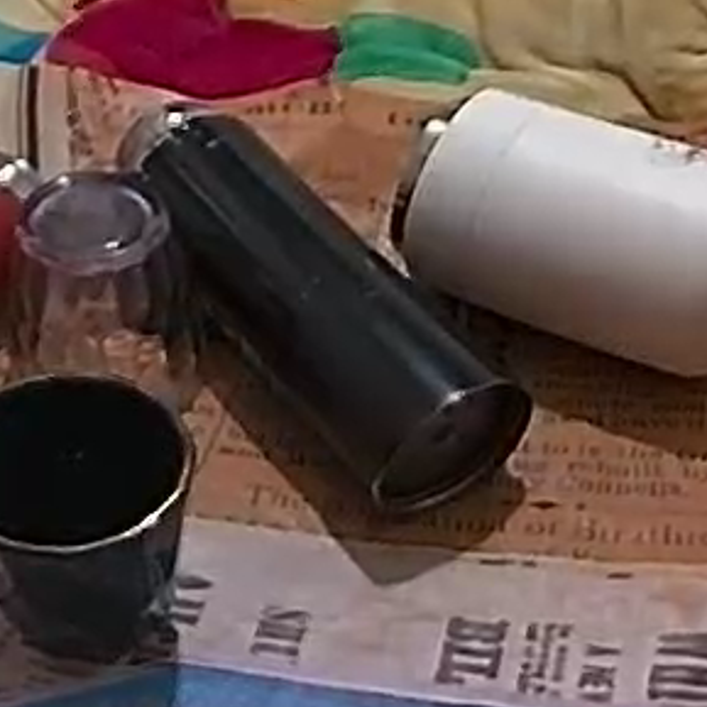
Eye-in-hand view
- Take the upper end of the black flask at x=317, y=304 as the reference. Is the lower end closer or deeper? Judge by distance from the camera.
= Closer.
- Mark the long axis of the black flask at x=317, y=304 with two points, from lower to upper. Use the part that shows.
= x=479, y=489 and x=159, y=113
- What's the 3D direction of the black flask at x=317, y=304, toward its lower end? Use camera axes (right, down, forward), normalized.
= (0.52, 0.65, -0.56)
